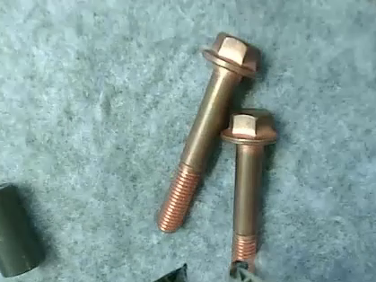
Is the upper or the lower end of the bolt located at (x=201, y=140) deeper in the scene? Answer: lower
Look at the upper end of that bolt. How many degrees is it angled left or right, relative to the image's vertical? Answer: 20° right
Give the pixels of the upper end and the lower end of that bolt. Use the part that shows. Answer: (x=239, y=39) and (x=167, y=232)
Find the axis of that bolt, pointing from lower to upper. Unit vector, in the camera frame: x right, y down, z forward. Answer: [0.33, -0.89, -0.32]
